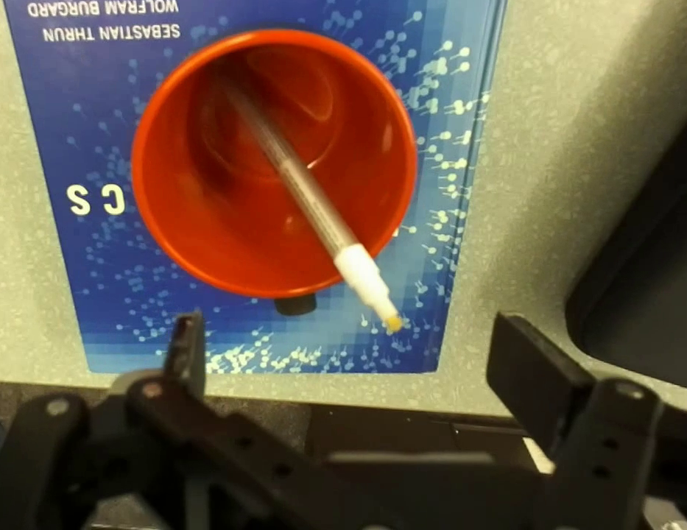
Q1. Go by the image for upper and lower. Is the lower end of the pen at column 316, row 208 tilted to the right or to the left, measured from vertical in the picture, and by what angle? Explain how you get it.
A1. Ends: lower column 398, row 330; upper column 233, row 84
Result: 34 degrees to the right

